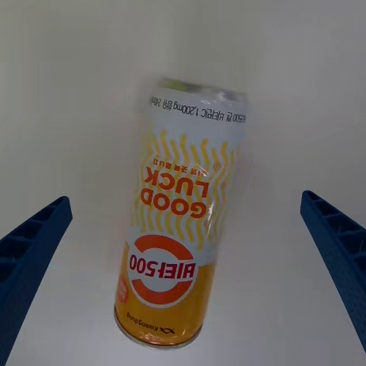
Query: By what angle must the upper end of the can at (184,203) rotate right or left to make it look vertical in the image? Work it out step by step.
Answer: Ends: upper (207,86); lower (154,346)
Result: turn it 12 deg left
